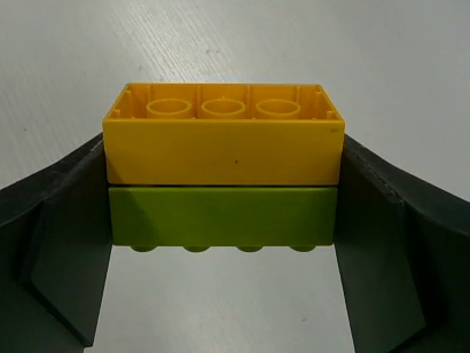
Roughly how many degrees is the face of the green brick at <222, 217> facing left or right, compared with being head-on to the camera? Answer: Right by 2 degrees.
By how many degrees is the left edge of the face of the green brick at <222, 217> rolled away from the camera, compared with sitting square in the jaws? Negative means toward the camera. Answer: -2
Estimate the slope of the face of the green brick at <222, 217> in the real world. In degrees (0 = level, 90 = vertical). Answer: 46 degrees.
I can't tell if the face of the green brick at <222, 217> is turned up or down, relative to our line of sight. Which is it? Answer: Down.
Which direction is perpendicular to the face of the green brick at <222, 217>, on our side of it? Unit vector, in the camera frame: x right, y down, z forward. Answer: x=0.04, y=0.57, z=-0.82
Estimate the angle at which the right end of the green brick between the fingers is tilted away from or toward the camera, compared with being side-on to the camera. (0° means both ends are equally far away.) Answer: Away by 2 degrees.
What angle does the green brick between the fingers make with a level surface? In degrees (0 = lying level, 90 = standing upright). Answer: 11 degrees.
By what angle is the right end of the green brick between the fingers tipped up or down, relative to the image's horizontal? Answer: 0 degrees.
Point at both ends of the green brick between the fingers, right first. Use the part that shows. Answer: <338, 217> and <107, 217>
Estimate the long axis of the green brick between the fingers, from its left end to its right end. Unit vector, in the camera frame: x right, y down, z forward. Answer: x=1.00, y=0.00, z=0.06
